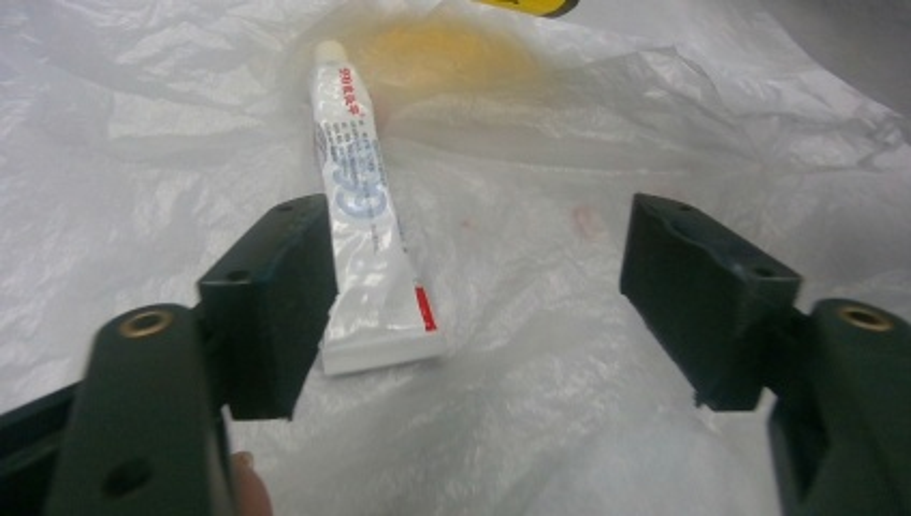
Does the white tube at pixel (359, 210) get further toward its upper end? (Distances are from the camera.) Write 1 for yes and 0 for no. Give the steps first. Ends: upper (327, 41); lower (389, 364)
Axis, lower to upper (right, down, forward): (-0.24, -0.89, 0.38)
Result: 1
